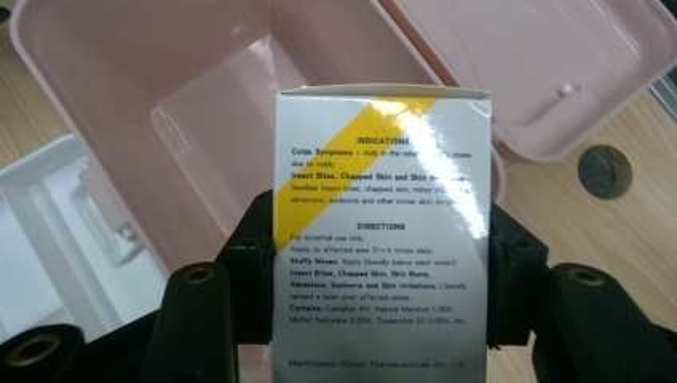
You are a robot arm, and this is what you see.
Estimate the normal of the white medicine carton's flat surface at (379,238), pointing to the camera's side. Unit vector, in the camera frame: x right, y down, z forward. (0.00, -0.02, -1.00)
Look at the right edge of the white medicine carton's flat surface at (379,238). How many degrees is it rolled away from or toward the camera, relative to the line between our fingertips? 0°
